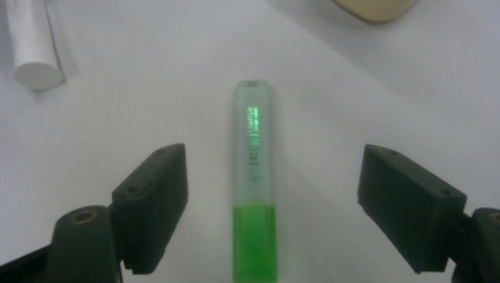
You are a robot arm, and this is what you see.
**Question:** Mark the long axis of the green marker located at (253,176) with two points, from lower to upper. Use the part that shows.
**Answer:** (255,282) and (251,80)

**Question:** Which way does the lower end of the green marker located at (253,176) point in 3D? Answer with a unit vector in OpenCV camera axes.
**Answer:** x=0.02, y=0.94, z=-0.33

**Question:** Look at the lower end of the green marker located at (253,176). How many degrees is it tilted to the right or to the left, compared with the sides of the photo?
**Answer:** 1° to the right

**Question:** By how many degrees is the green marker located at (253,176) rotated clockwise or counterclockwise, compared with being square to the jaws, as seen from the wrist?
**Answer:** 1° counterclockwise

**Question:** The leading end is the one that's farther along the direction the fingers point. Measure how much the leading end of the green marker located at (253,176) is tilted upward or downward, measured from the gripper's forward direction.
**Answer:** 53° upward

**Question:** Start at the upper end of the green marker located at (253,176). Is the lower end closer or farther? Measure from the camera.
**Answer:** closer

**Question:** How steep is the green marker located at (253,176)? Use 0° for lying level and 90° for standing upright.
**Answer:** 0°

